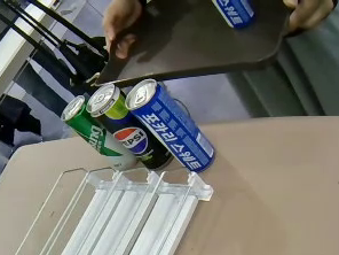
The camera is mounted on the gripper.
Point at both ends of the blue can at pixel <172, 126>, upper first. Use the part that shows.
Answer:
<134, 86> and <208, 167>
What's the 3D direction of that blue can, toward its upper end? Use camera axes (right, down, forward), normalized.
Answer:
x=-0.61, y=-0.65, z=-0.45
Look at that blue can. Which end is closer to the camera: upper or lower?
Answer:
Upper
